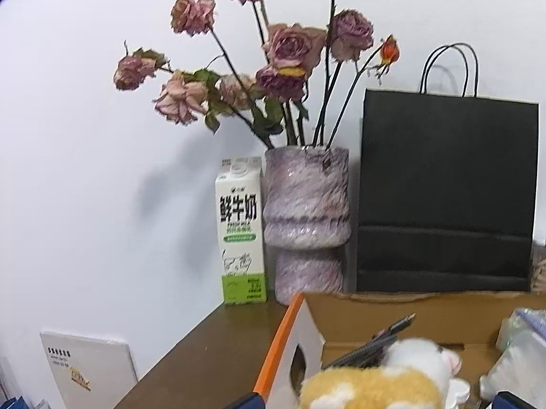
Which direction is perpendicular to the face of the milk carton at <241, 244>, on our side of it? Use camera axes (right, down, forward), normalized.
[-0.07, 0.06, -1.00]

